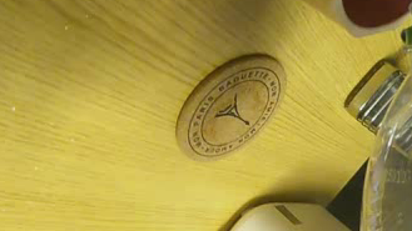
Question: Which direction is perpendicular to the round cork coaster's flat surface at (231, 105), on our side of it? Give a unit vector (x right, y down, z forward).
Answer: [0.59, 0.46, -0.67]

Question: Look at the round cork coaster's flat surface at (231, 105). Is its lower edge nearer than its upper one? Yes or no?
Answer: No

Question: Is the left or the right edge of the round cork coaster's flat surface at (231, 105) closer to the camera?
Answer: Left

